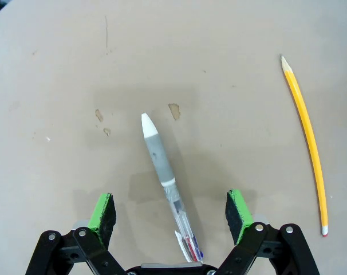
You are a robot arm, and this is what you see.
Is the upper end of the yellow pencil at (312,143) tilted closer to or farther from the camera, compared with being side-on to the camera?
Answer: closer to the camera
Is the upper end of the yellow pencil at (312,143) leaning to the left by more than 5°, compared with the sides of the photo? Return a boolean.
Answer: true
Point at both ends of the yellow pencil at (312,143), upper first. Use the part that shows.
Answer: (280,55) and (324,236)
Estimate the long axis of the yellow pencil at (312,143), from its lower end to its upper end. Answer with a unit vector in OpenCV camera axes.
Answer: [-0.42, -0.90, -0.11]
